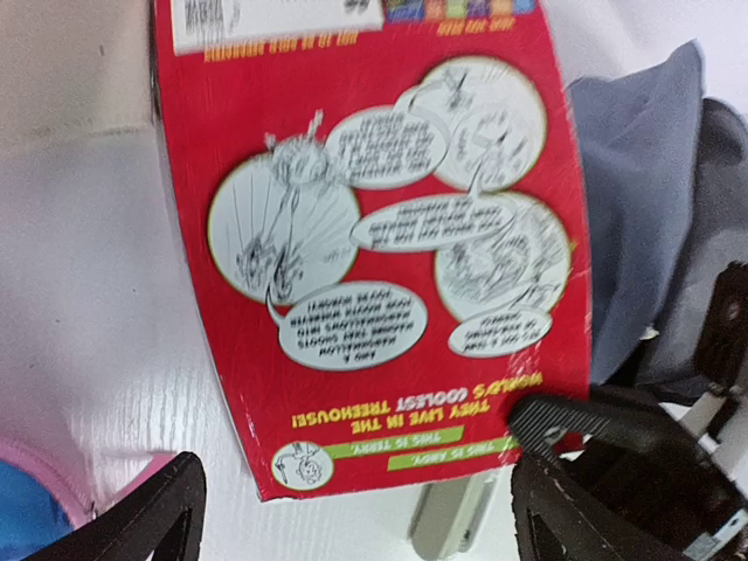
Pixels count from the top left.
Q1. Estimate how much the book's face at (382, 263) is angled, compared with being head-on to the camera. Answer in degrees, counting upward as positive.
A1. -12

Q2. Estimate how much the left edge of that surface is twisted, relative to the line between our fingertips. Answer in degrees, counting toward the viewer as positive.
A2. 3

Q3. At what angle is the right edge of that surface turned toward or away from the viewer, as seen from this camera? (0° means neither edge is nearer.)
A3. 5 deg away from the viewer

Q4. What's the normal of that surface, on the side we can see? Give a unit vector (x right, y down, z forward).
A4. x=0.07, y=0.25, z=-0.96

